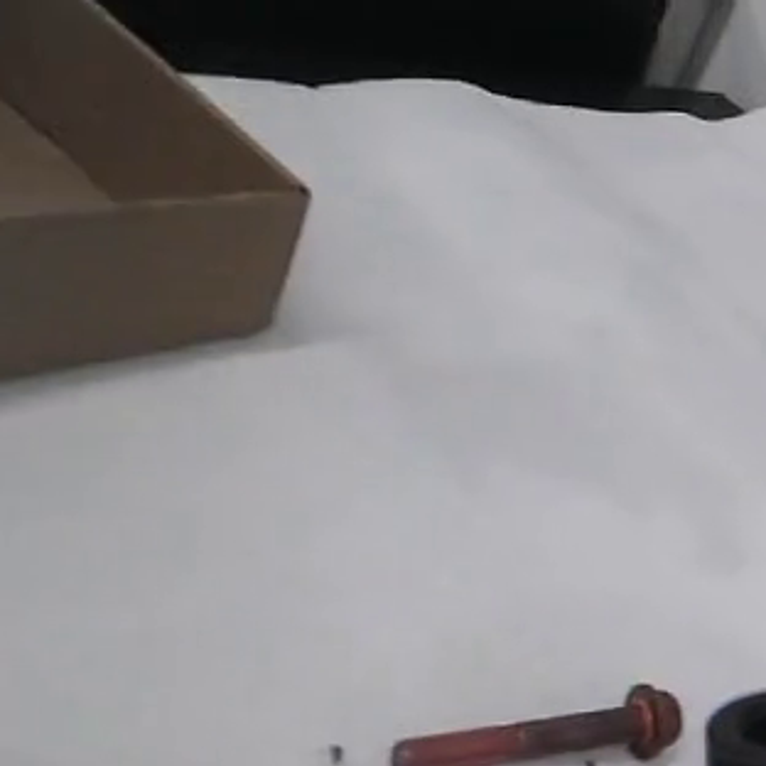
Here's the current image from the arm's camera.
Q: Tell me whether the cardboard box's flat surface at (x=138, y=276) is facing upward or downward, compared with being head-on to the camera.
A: Down
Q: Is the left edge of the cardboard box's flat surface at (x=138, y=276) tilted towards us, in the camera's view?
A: Yes
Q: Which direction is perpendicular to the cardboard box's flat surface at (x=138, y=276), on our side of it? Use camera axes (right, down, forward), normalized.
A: [0.63, 0.58, -0.52]
